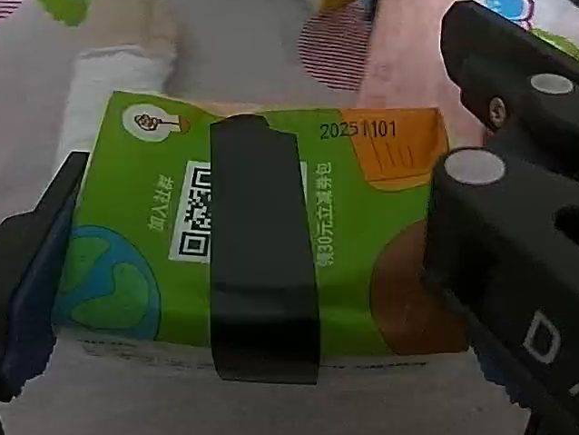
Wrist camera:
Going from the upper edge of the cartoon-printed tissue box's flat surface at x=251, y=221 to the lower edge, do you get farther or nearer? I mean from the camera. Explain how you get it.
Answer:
Normal (right, down, forward): (0.04, -0.49, -0.87)
Result: Nearer
